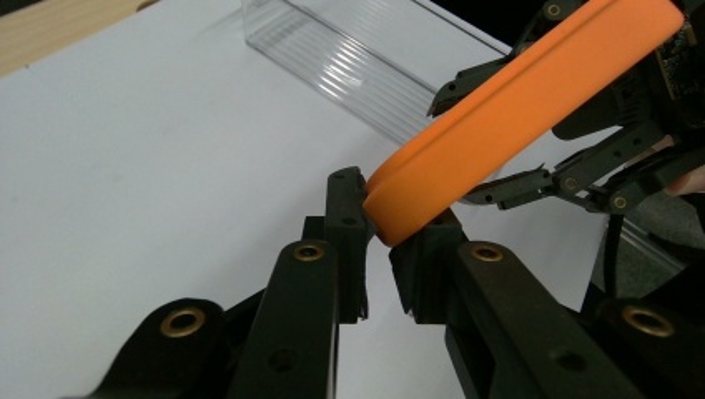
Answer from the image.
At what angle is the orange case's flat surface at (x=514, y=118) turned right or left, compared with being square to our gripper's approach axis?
5 degrees left
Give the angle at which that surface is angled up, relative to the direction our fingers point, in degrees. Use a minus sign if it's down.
9
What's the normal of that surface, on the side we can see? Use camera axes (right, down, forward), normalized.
[-0.08, 0.16, -0.98]
